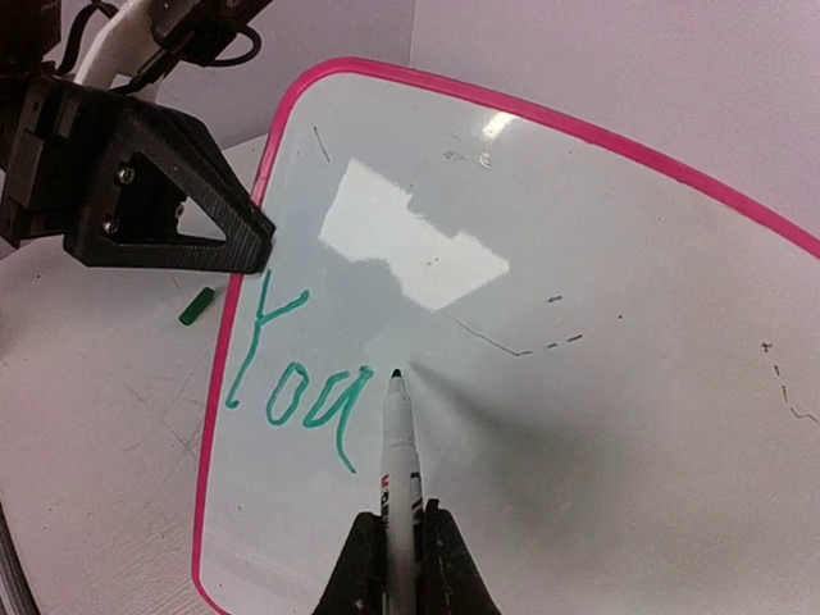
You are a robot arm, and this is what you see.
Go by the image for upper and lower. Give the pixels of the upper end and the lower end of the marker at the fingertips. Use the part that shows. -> (397, 369) and (405, 614)
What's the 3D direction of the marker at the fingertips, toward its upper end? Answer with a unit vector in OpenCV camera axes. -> [-0.04, -0.36, 0.93]
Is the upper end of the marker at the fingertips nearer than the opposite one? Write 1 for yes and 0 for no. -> 0
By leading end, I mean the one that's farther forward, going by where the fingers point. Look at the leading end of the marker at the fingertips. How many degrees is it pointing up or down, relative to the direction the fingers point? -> 5° down
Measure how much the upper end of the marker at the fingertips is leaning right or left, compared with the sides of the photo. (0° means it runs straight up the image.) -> 2° left
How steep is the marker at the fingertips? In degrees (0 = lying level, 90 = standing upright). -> 29°
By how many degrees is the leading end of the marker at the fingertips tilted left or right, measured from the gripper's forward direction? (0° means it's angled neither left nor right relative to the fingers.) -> 1° left
